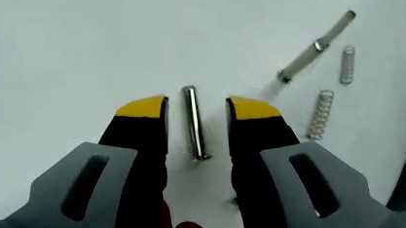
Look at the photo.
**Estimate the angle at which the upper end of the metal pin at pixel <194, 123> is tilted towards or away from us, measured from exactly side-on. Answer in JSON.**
{"direction": "away", "degrees": 7}

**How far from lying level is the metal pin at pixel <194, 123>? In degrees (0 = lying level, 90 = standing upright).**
1°

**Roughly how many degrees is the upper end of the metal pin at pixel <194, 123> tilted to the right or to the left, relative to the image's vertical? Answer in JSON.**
{"direction": "left", "degrees": 9}

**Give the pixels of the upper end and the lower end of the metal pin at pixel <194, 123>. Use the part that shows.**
<188, 85> and <200, 160>

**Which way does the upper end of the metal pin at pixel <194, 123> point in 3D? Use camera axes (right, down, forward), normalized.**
[-0.17, -0.97, 0.15]

